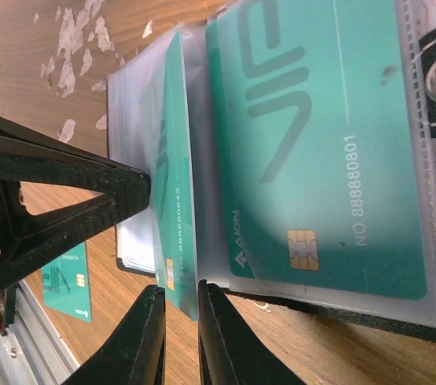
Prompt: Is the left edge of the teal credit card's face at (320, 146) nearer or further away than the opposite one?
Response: Further away.

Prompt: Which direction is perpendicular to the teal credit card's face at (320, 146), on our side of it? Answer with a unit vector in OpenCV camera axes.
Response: x=-0.66, y=0.04, z=-0.75

